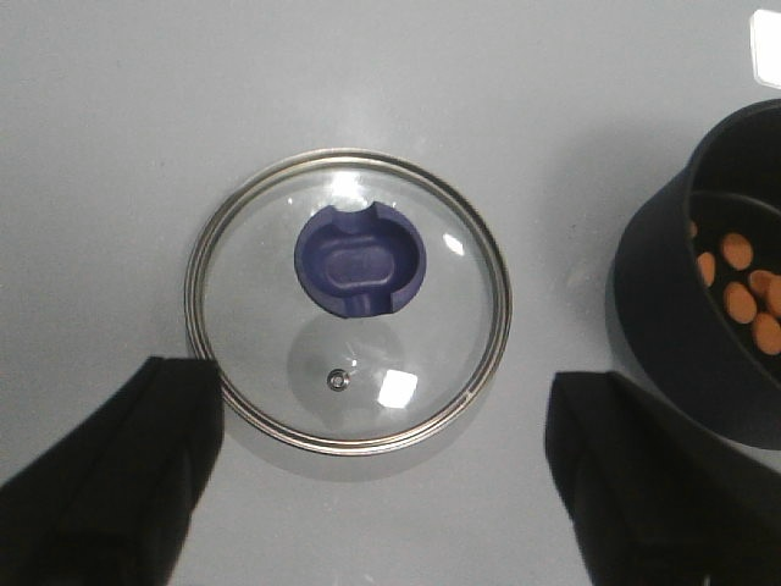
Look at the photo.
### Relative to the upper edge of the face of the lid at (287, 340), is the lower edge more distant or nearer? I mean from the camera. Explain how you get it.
Normal (right, down, forward): [0.12, -0.31, -0.94]
Result: nearer

